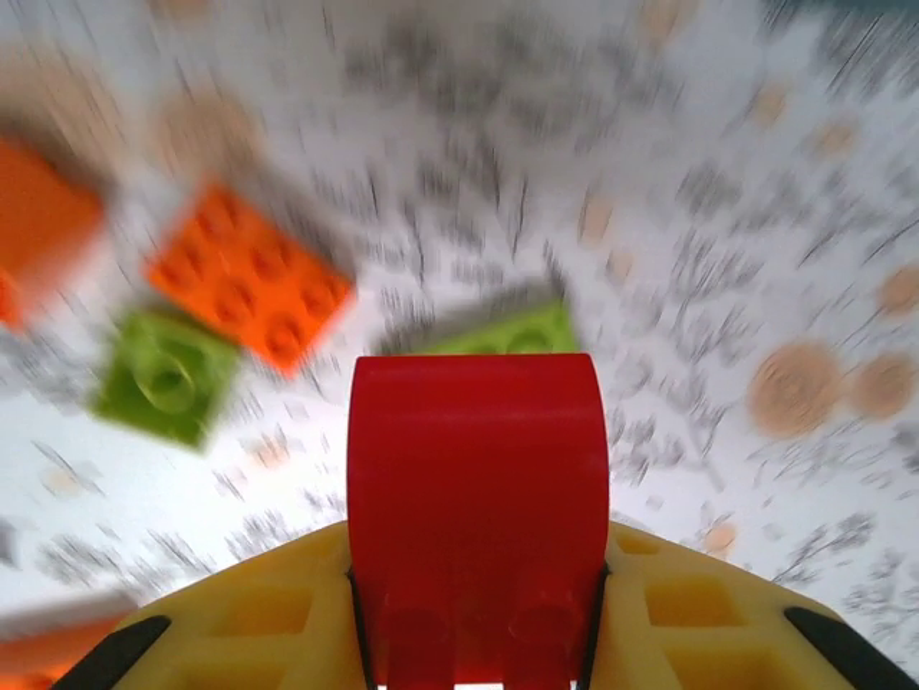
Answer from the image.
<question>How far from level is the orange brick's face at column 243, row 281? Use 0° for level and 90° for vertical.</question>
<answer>0°</answer>
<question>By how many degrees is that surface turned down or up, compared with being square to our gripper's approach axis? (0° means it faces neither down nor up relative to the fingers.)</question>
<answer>up by 11°</answer>
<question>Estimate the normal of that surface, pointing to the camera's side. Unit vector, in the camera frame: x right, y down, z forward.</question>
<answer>[0.17, 0.24, -0.96]</answer>
